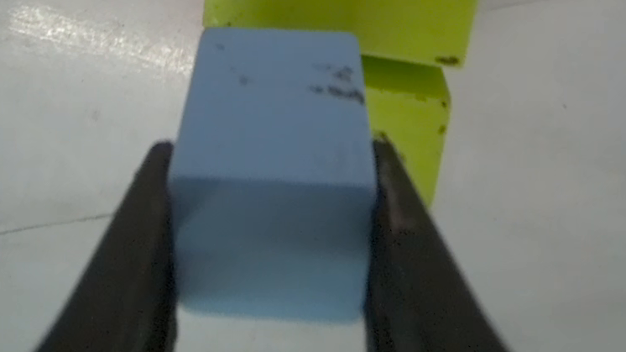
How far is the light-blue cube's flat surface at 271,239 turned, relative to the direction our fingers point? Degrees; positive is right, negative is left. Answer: -2
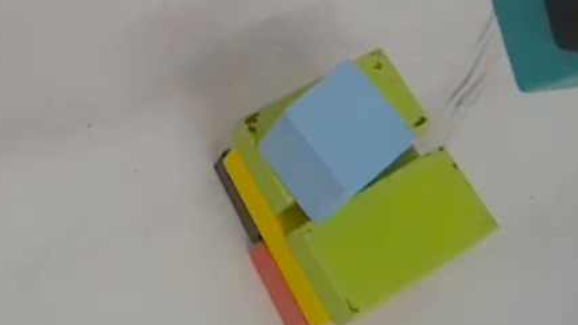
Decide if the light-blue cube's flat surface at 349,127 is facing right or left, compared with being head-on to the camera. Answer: right
